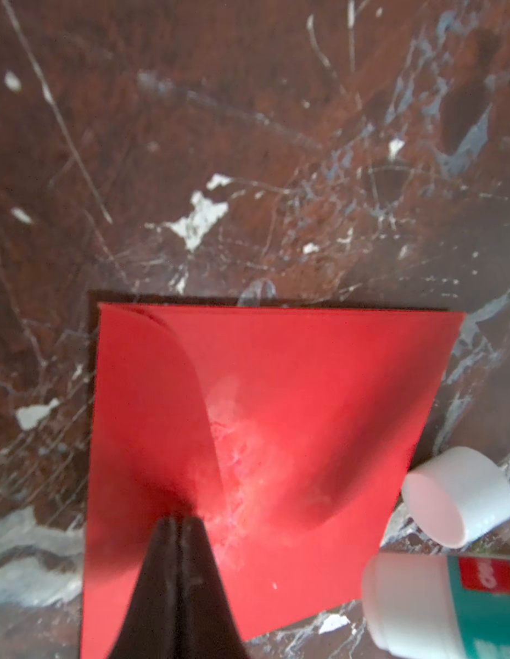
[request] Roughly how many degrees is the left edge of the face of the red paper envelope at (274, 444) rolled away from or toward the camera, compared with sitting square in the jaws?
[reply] toward by 21 deg
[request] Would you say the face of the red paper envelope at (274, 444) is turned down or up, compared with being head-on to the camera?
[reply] down
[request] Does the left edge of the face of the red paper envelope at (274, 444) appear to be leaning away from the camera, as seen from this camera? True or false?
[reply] false
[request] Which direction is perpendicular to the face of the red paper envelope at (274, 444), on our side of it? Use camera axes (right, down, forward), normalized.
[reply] (0.53, 0.33, -0.78)
